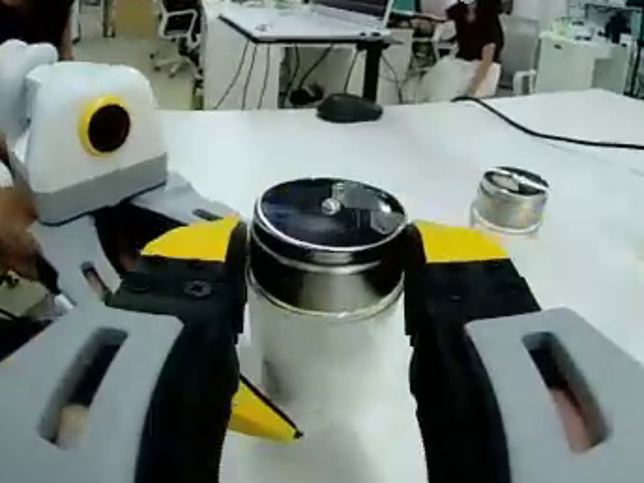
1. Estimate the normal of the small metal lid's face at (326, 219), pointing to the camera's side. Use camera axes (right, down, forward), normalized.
(0.07, -0.79, -0.61)
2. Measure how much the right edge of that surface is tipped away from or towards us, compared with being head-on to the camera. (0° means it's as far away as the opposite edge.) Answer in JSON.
{"direction": "away", "degrees": 7}
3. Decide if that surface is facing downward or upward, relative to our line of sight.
up
